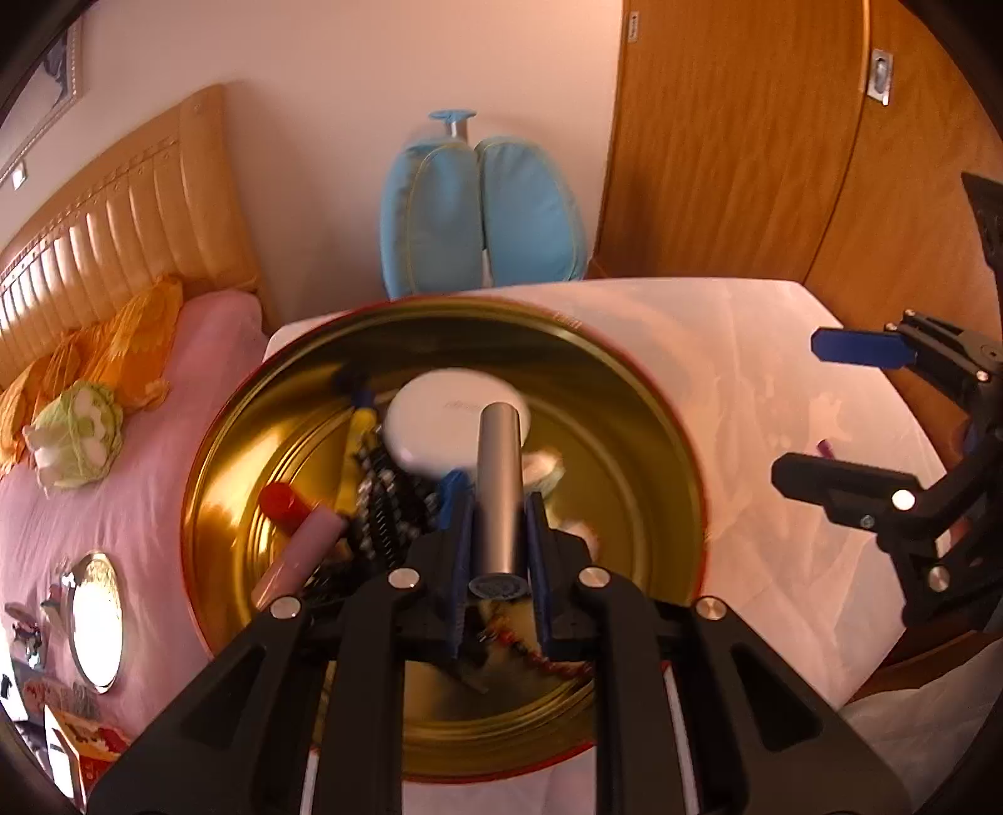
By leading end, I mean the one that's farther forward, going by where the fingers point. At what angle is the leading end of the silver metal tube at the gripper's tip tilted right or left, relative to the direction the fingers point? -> 0 degrees
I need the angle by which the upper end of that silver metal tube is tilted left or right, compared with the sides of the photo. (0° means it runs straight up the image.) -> 0 degrees
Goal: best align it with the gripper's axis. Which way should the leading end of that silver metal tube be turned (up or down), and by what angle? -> Turn it down by 21 degrees
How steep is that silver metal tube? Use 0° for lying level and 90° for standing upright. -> 14 degrees
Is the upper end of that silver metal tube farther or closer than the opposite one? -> Farther
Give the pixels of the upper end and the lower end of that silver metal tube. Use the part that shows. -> (498, 402) and (498, 599)
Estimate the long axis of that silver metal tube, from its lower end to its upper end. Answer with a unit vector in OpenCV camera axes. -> [-0.01, -0.58, 0.81]
